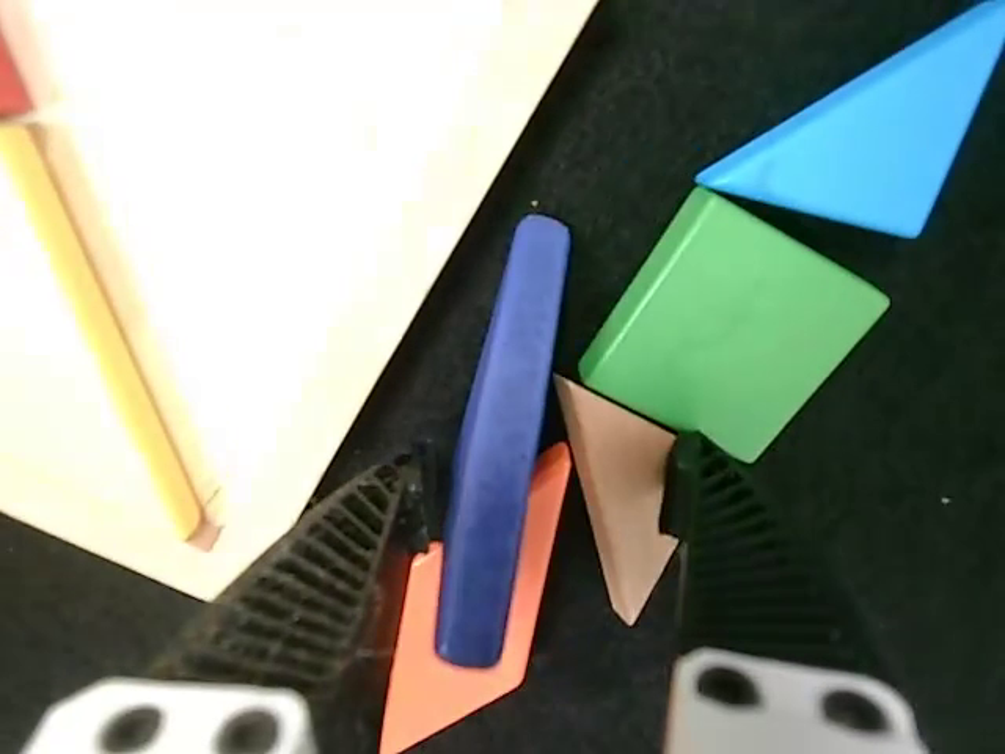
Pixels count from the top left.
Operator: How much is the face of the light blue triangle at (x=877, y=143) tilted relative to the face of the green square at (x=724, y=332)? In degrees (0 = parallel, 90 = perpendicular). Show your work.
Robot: Normal (right, down, forward): [0.01, 0.38, -0.92]
Other normal: [0.02, 0.38, -0.92]
Result: 1 degree
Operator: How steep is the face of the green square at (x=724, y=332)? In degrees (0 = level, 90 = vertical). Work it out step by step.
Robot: Normal (right, down, forward): [0.02, 0.38, -0.92]
Up: [0.05, 0.37, -0.93]
Result: 2 degrees
